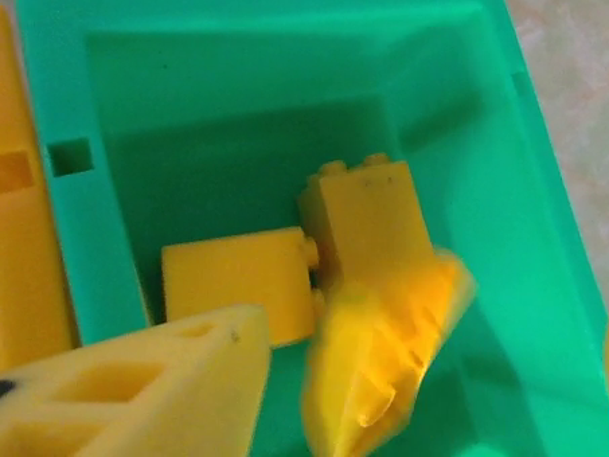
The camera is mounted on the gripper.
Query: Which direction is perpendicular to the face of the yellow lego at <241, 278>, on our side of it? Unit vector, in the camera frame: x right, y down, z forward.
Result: x=0.28, y=-0.09, z=-0.96
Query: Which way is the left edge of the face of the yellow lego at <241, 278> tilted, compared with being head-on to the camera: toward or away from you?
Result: Toward
